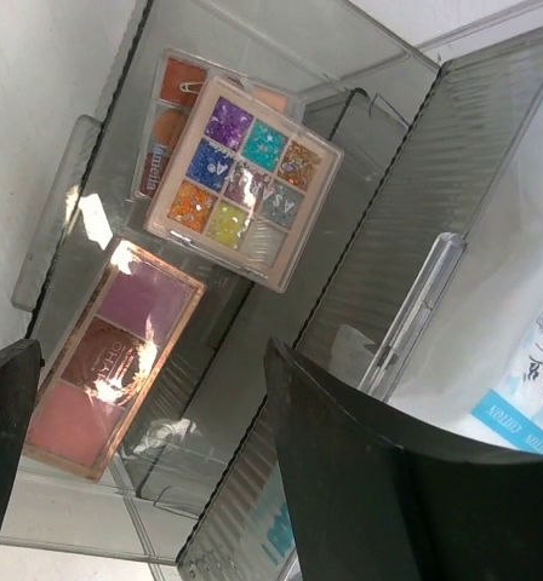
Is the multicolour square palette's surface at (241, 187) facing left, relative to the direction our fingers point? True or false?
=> false
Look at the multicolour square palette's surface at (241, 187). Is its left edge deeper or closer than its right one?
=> closer
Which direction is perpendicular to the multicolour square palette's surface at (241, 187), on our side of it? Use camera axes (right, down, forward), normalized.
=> [0.46, 0.14, -0.88]
